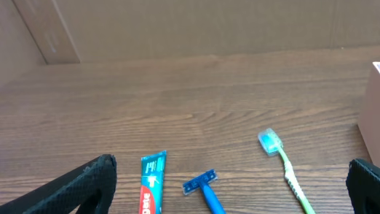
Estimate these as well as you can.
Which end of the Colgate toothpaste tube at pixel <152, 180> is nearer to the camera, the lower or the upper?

Lower

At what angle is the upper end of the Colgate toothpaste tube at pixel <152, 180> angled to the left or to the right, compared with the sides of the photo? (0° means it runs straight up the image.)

5° right

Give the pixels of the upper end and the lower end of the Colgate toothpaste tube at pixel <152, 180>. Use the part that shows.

<155, 150> and <149, 213>

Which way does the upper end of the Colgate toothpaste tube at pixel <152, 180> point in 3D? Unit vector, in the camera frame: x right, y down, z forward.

x=-0.08, y=-0.46, z=0.89

